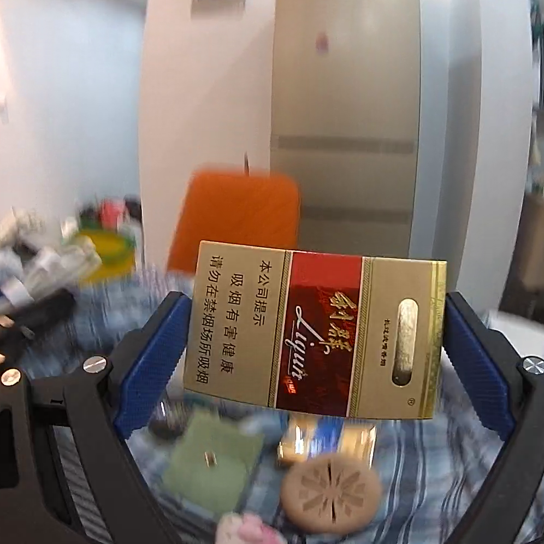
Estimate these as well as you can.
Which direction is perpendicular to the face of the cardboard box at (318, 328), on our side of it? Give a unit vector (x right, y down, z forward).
(-0.21, -0.13, -0.97)

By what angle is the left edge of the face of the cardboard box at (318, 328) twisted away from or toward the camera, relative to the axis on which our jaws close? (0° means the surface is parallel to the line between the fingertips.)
5° away

